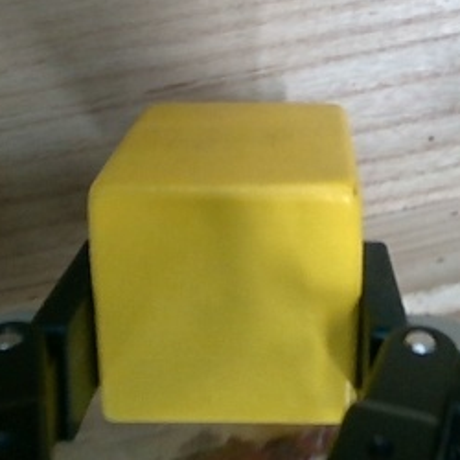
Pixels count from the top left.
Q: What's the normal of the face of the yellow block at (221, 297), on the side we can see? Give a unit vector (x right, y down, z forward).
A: (-0.10, 0.42, -0.90)
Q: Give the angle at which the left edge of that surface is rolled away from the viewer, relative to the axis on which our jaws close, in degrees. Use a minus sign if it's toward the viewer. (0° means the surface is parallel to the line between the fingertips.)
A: 2
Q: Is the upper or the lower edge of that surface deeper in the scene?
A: lower
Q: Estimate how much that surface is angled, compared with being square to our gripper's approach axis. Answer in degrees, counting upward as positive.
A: -2
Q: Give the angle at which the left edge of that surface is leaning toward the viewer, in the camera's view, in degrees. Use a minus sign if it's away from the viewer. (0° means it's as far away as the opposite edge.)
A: -7
